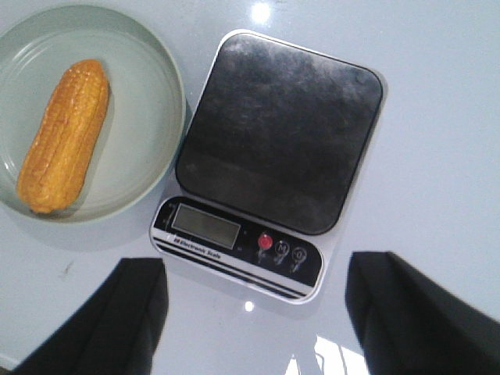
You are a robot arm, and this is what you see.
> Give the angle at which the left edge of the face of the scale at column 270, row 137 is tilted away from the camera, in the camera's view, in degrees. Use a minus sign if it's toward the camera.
1
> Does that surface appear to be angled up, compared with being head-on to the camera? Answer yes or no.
Yes.
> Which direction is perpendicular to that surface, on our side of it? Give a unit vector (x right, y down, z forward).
(-0.07, -0.08, -0.99)
